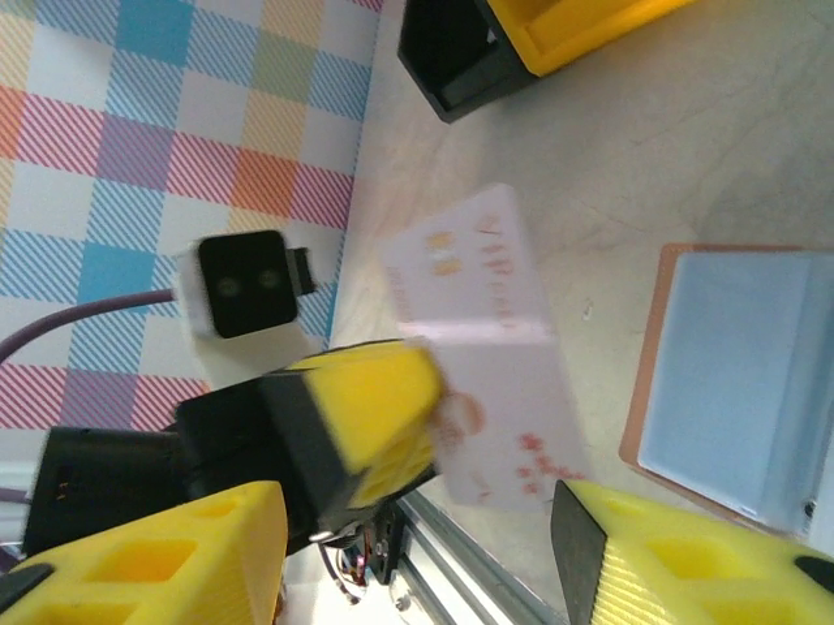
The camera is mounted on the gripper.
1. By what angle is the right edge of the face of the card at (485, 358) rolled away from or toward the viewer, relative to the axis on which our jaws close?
46° toward.
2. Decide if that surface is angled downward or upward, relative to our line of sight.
Down.
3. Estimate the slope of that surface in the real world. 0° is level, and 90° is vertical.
26°.
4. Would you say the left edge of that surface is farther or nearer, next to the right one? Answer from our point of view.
Farther.
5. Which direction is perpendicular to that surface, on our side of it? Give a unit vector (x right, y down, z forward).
x=-0.72, y=0.19, z=-0.67
